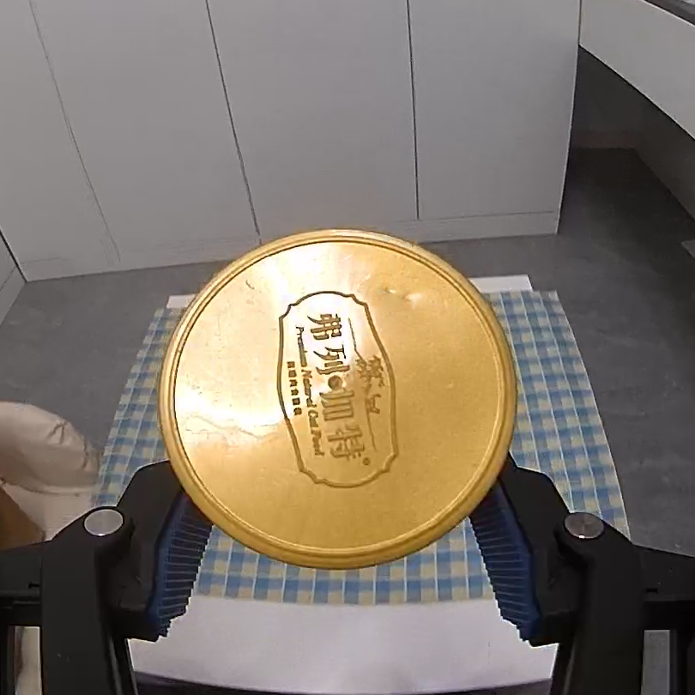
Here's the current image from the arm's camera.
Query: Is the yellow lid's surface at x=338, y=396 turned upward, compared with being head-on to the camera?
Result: Yes
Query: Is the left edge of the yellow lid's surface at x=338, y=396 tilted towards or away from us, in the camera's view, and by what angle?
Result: Away by 2°
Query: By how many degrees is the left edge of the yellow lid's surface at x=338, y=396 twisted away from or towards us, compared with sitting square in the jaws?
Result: Away by 2°
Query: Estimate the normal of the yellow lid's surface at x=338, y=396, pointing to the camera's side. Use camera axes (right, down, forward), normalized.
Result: [-0.02, -0.31, -0.95]
